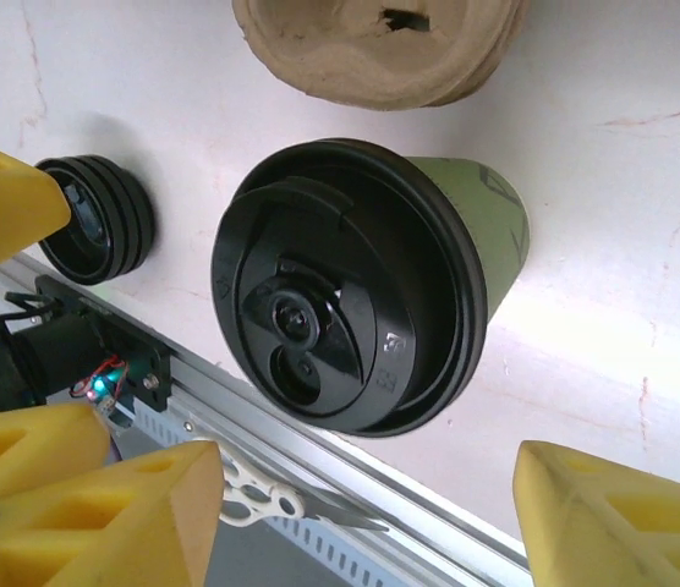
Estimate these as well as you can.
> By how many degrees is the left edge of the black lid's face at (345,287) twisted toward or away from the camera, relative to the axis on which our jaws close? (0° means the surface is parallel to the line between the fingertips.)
Away by 33°.
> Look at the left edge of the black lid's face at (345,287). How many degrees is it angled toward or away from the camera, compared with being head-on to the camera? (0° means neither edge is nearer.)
Away by 38°.
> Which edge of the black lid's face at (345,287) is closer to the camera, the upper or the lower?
Upper.
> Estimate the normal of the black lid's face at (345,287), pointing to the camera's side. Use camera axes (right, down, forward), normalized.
[-0.59, 0.32, -0.74]
